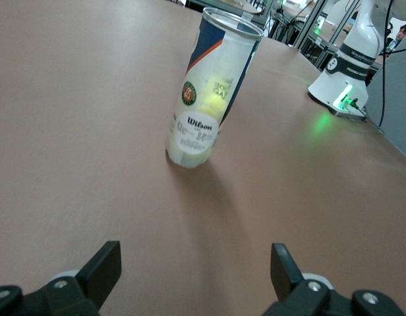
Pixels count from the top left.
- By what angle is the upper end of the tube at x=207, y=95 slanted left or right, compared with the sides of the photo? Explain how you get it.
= Ends: upper x=236, y=15; lower x=182, y=166
Result: Right by 20°.
